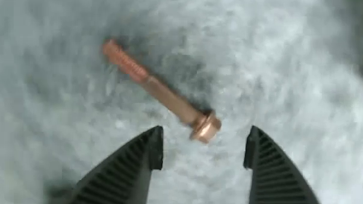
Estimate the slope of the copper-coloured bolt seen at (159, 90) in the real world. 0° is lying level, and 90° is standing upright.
0°.
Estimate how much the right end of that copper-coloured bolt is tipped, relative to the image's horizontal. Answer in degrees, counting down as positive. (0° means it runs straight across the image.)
39
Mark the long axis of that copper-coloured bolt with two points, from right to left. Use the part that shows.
(215, 135) and (102, 44)
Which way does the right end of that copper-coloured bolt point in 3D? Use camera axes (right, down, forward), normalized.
x=0.77, y=0.62, z=0.12
